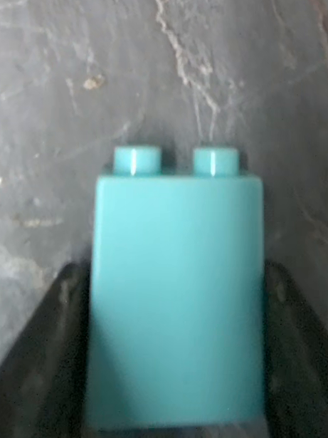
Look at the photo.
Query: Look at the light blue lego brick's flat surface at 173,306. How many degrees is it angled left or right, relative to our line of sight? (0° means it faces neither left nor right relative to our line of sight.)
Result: right by 5 deg
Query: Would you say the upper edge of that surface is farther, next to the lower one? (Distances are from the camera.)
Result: no
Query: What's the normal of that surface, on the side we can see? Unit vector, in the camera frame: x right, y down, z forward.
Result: x=0.07, y=0.10, z=-0.99
